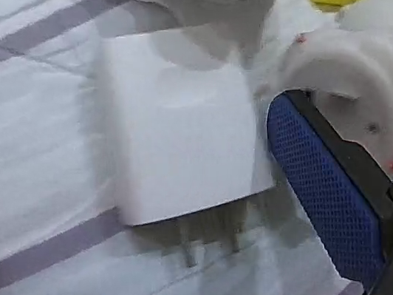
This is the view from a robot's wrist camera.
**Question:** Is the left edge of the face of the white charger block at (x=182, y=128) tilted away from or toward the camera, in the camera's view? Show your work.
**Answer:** Normal (right, down, forward): (0.27, -0.15, -0.95)
Result: toward

